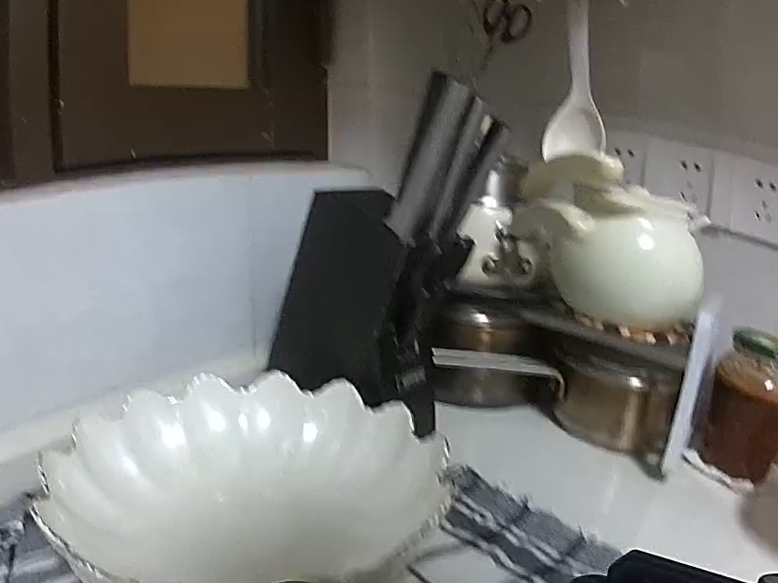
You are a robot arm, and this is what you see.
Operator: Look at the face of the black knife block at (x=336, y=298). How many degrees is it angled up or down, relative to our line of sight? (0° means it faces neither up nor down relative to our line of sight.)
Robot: Down by 10 degrees.
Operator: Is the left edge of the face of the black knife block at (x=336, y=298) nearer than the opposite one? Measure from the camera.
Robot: No.
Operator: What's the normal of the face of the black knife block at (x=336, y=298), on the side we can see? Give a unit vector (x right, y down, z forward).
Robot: (-0.61, 0.11, -0.78)
